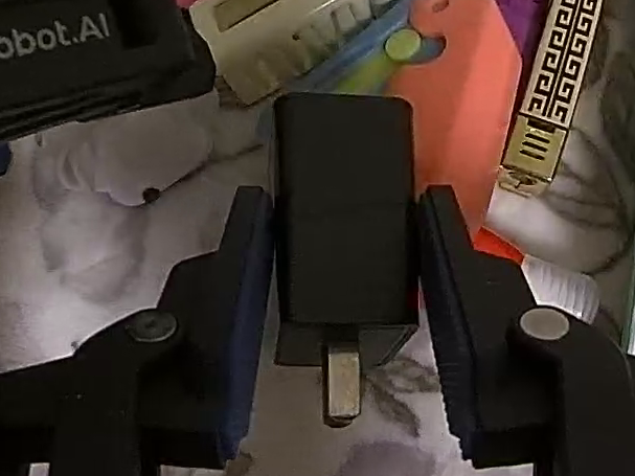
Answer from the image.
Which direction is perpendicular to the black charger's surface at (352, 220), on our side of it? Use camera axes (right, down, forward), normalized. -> [0.13, -0.19, -0.97]
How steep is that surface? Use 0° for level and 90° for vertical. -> 20°
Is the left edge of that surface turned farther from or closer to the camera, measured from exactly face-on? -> Closer
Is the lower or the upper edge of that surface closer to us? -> The lower edge
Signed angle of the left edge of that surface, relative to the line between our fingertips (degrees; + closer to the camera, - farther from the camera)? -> 9
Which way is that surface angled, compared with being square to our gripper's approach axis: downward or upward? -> Up
